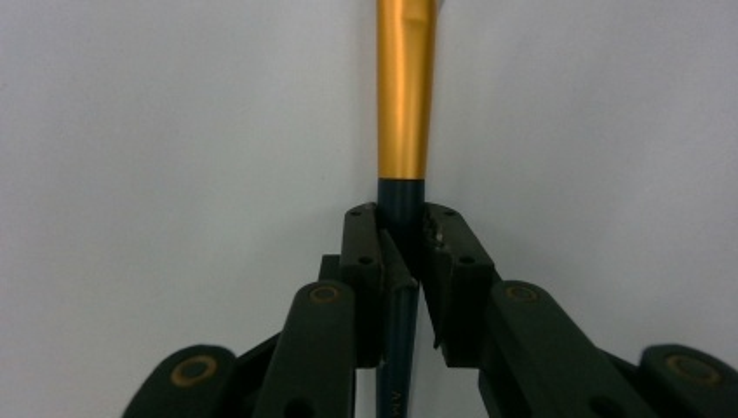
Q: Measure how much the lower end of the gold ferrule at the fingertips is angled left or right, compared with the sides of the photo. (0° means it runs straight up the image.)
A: Left by 2 degrees.
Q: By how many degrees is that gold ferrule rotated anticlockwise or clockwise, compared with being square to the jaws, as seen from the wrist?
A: Clockwise by 1 degree.
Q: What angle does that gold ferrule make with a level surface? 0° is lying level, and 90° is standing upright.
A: 5 degrees.
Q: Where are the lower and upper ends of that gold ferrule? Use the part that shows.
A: (400, 177) and (406, 0)
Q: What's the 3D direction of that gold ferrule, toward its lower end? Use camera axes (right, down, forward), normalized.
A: x=-0.02, y=0.98, z=0.22
